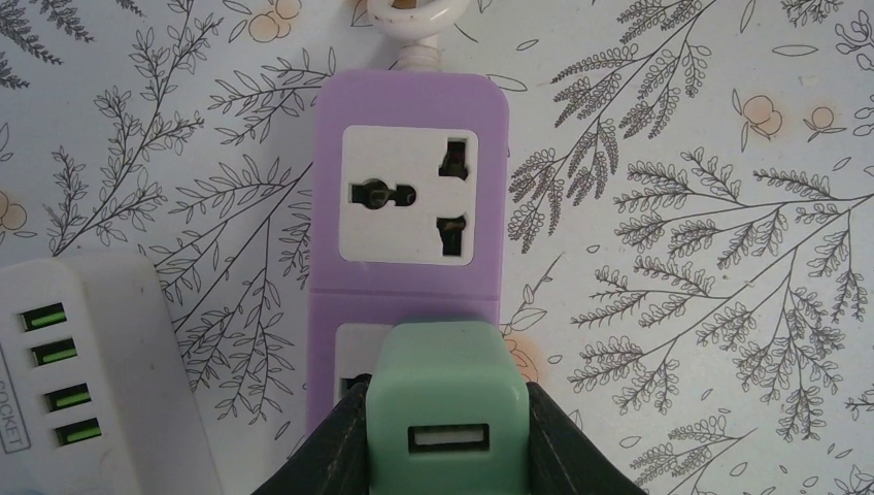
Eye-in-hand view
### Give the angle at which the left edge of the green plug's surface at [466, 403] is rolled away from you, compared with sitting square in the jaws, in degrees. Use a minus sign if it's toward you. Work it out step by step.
Normal (right, down, forward): (0.02, 0.13, -0.99)
Line between the fingertips: (1.00, -0.01, -0.03)
Result: -3

